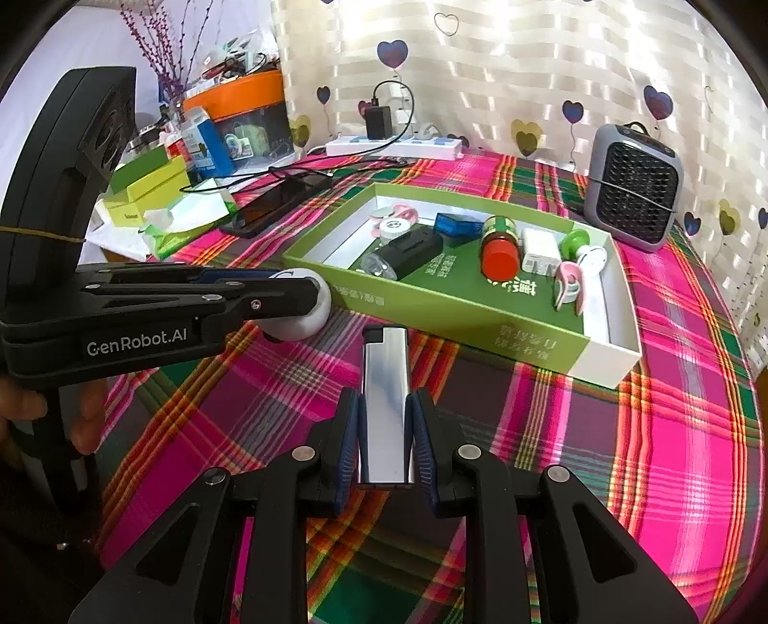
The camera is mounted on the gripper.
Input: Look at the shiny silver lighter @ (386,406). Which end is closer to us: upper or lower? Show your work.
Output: Ends: upper (387,324); lower (385,488)
Axis, lower to upper (right, down, forward): [0.01, -0.77, 0.64]
Result: the lower end
